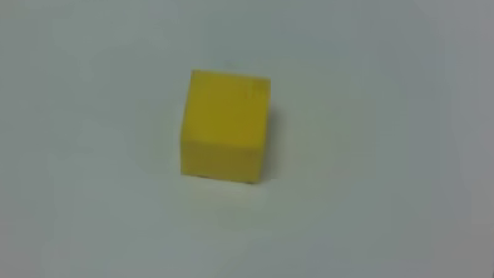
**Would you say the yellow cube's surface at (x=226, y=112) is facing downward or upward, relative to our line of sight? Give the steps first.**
Normal (right, down, forward): [0.05, -0.50, -0.86]
Result: Up

